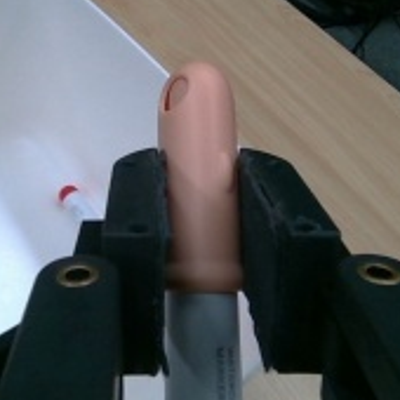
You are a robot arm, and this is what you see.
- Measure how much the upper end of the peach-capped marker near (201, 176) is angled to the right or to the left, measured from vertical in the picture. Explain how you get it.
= Ends: upper (196, 62); lower (207, 293)
Result: left by 3 deg
